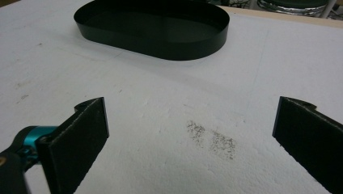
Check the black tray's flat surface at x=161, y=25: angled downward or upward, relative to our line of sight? up
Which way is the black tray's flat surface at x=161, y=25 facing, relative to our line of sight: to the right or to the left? left
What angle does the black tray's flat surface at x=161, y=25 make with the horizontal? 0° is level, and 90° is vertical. 2 deg
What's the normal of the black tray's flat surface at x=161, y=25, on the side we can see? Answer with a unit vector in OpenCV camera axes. [-0.08, -0.66, -0.75]
